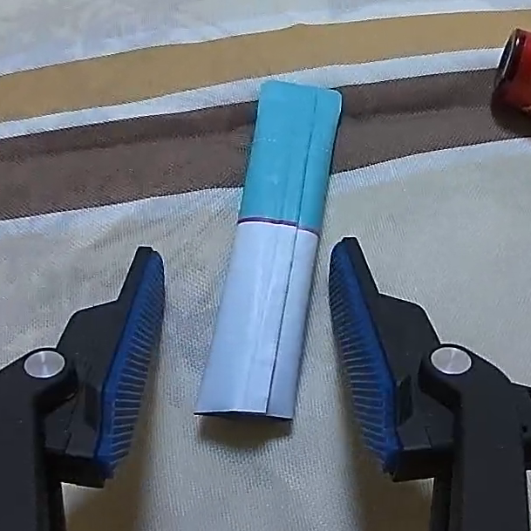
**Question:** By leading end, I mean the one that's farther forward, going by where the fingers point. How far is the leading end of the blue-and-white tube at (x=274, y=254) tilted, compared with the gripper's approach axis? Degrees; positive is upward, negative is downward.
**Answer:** 39

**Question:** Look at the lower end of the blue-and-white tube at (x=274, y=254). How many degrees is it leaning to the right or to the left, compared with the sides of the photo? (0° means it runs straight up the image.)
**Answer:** 9 deg left

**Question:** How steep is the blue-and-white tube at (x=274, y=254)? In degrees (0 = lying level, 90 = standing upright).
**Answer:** 2 deg

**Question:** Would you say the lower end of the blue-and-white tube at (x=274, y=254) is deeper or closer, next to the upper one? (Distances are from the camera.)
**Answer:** closer

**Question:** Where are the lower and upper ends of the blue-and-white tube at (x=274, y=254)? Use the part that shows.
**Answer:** (x=245, y=424) and (x=299, y=82)

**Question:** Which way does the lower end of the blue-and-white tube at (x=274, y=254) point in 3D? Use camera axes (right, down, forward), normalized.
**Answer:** (-0.15, 0.92, -0.37)

